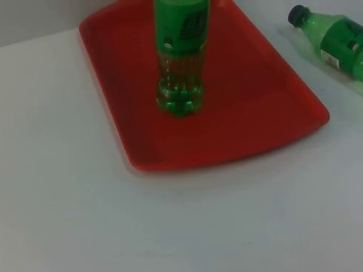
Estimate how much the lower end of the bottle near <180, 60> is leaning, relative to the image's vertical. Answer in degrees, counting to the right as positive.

-2

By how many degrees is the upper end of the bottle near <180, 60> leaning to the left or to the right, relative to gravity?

1 deg to the right

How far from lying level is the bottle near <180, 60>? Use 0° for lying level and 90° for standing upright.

83 deg

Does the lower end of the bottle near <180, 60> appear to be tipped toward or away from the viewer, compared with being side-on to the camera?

Away from the viewer

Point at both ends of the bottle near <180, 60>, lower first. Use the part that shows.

<179, 116> and <182, 0>

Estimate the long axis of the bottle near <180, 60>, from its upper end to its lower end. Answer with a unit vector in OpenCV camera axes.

[-0.02, 0.62, 0.78]

